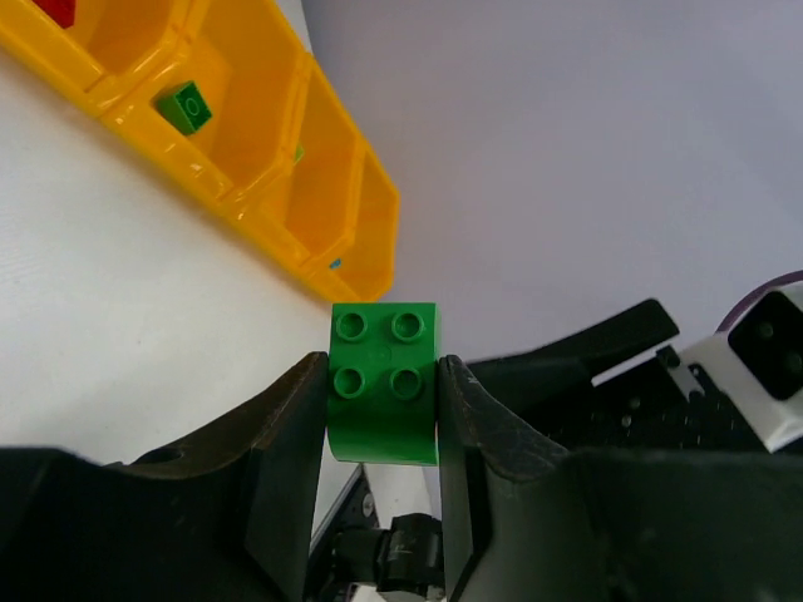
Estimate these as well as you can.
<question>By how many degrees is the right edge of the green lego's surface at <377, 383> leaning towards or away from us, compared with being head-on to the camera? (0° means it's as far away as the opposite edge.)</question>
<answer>Towards by 7°.</answer>
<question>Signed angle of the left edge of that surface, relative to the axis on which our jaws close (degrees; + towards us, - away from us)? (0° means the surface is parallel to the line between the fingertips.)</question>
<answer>-5</answer>
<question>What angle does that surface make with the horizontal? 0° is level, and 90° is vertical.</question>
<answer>73°.</answer>
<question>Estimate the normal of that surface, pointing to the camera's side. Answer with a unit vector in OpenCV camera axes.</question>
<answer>[-0.08, -0.13, -0.99]</answer>
